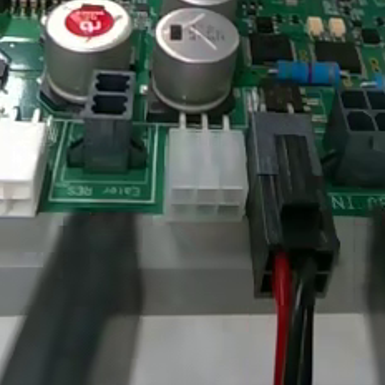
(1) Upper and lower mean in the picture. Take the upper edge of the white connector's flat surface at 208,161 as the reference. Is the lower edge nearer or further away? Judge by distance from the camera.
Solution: nearer
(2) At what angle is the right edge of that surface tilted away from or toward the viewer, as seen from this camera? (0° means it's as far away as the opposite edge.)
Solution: away from the viewer by 6 degrees
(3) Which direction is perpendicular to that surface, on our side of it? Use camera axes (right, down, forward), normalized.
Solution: x=0.07, y=-0.62, z=-0.78
